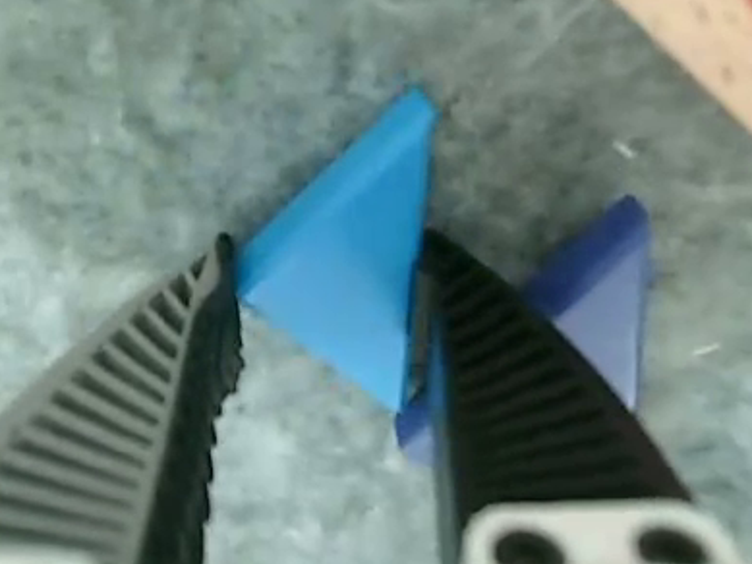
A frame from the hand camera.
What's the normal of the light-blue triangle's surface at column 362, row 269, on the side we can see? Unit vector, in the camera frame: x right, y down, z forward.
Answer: (0.18, 0.59, -0.79)
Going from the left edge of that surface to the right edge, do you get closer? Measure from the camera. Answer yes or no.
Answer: no
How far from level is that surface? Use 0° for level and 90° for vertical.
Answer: 6°
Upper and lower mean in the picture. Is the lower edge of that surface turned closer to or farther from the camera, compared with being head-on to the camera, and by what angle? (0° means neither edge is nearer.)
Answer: 36° farther from the camera
